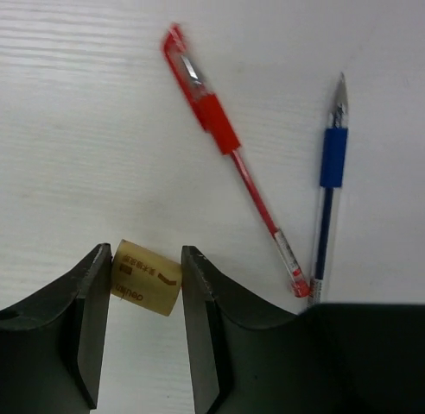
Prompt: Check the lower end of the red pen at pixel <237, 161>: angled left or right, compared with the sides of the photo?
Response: right

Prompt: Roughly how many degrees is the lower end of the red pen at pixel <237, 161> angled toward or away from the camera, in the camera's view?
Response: 10° away from the camera

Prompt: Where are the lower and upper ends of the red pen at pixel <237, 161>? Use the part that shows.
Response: <309, 294> and <164, 30>

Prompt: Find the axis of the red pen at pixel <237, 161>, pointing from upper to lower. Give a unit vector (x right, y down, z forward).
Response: (0.47, 0.85, 0.23)

